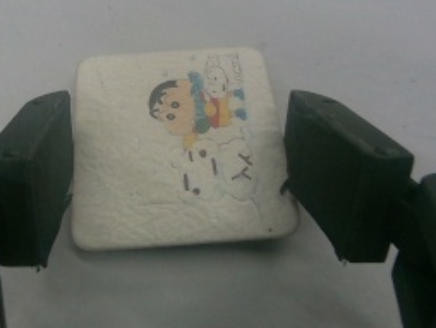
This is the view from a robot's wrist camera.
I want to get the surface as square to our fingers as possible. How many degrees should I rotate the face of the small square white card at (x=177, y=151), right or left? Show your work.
Normal (right, down, forward): (0.14, -0.27, -0.95)
Fingers: (-0.17, -0.41, 0.90)
Result: Turn it right by 3°.
